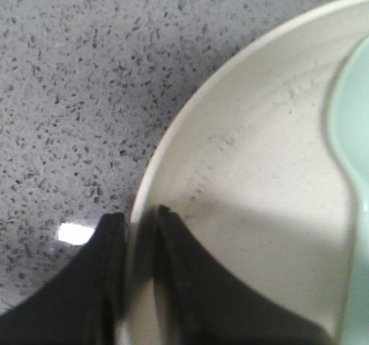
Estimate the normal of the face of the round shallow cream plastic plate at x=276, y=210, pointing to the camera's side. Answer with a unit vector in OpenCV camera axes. (0.04, 0.04, -1.00)
